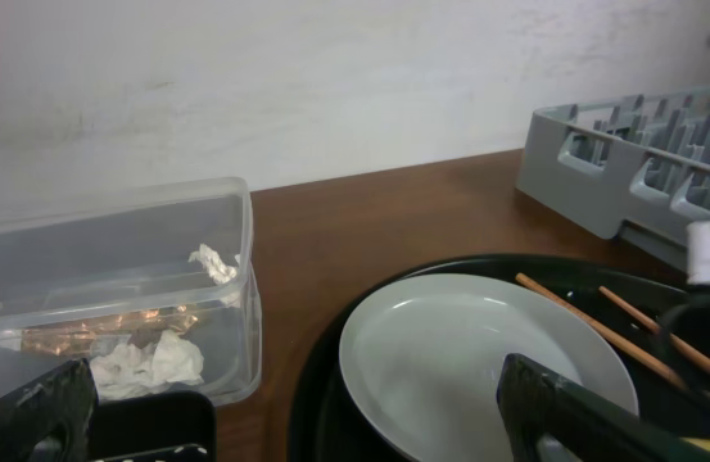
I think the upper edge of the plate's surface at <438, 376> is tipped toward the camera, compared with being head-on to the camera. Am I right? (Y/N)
N
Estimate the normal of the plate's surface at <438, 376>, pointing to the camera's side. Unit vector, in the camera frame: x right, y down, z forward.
x=-0.01, y=-0.86, z=-0.52
